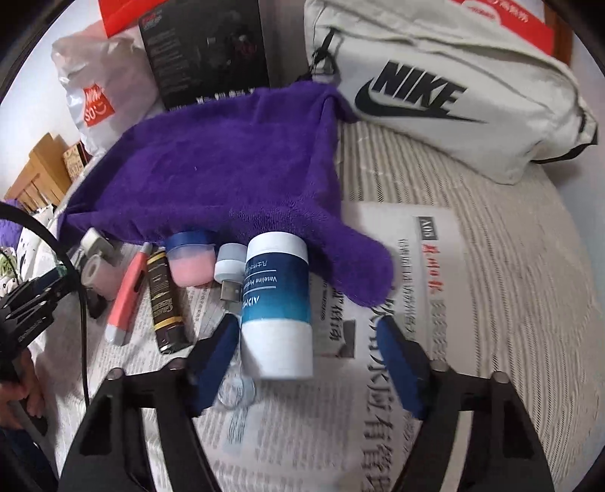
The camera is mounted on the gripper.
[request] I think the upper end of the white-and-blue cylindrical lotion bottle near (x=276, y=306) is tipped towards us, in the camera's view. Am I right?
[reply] No
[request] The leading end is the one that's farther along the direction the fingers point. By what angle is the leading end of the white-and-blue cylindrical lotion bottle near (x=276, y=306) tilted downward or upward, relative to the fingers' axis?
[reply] 46 deg up
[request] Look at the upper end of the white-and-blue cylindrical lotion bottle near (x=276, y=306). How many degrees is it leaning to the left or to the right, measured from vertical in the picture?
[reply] 2 deg right
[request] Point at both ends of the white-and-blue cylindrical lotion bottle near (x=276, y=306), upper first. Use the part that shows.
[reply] (x=279, y=231) and (x=274, y=380)
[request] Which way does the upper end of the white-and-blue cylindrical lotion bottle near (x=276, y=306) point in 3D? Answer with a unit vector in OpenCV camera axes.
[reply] (0.00, -0.85, 0.53)
